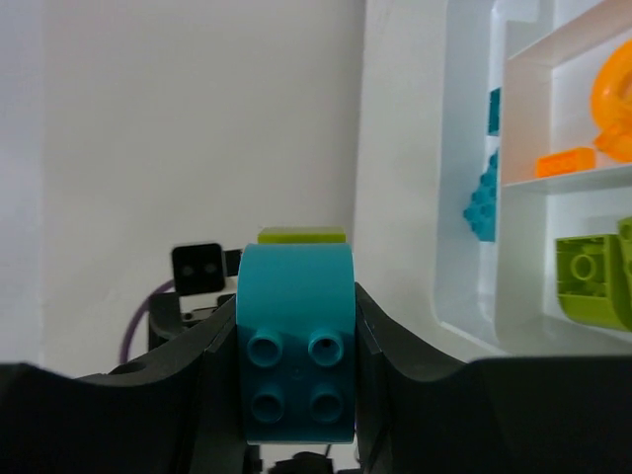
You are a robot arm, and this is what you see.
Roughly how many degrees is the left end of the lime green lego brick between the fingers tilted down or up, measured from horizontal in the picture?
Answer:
0°.
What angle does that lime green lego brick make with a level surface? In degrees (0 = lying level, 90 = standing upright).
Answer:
78°.
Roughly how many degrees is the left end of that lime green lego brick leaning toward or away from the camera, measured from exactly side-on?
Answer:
Away from the camera by 5°.
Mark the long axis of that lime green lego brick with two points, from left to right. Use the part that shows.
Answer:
258,236 and 346,235
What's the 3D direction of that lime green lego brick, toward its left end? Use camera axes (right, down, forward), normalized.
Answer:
[-1.00, 0.01, 0.05]
